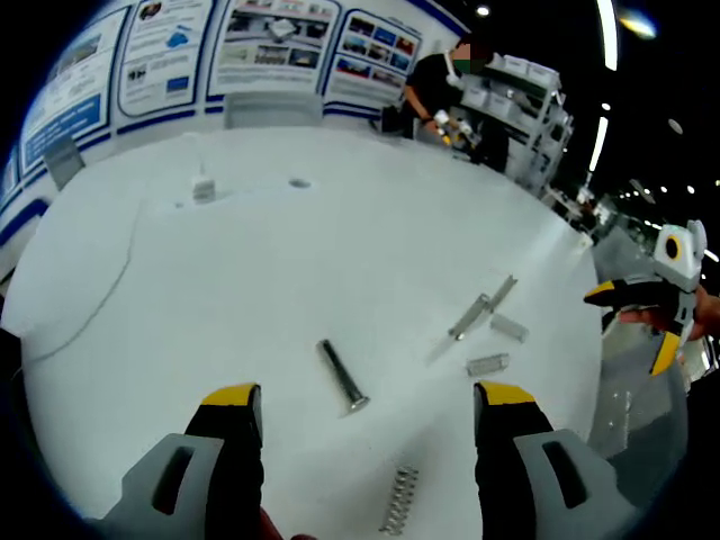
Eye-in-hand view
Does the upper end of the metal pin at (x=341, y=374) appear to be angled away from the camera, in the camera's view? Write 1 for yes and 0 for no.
1
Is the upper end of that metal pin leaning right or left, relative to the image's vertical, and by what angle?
Left by 30°
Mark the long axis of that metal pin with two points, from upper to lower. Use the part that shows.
(x=322, y=340) and (x=361, y=408)
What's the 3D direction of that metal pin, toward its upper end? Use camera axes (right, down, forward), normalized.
x=-0.50, y=-0.68, z=0.54
